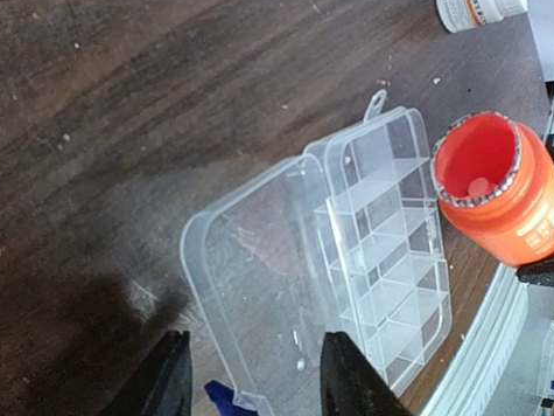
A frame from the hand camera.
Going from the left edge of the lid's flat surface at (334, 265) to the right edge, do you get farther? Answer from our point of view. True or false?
true
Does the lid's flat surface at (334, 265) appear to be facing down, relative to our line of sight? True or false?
true
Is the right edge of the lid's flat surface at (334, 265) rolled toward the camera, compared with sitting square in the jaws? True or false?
false
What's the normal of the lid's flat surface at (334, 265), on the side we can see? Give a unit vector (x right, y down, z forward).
[0.55, 0.09, -0.83]
